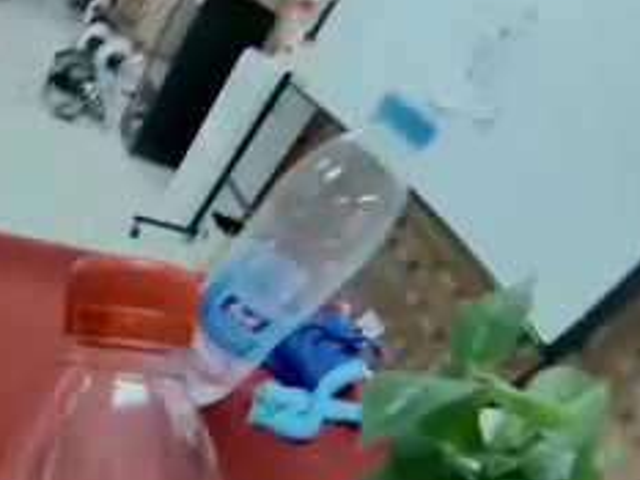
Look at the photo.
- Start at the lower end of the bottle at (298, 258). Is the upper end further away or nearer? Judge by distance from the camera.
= Nearer.
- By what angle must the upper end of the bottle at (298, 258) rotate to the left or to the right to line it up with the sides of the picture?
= Turn it 39° to the left.
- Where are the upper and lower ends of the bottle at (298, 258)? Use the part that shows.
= (414, 107) and (183, 389)
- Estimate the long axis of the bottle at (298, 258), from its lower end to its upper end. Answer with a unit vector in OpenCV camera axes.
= x=0.61, y=-0.75, z=-0.25
